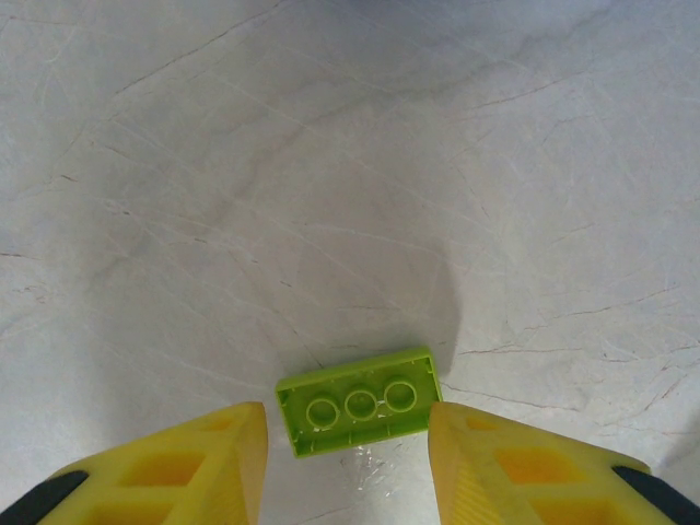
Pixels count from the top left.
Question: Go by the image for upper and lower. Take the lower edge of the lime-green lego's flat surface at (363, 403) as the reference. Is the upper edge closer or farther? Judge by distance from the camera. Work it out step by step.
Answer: Normal (right, down, forward): x=-0.02, y=0.13, z=-0.99
Result: closer

